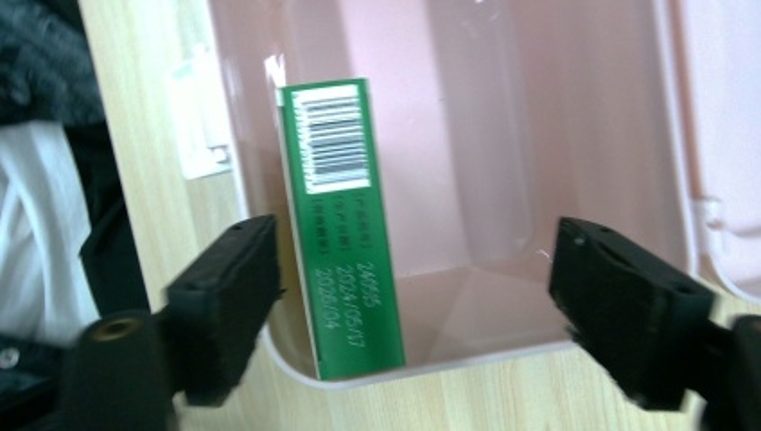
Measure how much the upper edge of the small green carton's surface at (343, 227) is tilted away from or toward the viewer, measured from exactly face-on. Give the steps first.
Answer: Normal (right, down, forward): [0.04, 0.10, -0.99]
Result: Toward by 7°.
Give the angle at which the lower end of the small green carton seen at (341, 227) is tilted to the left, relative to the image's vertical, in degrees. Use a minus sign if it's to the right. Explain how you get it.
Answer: Ends: lower (363, 374); upper (319, 82)
Result: -9
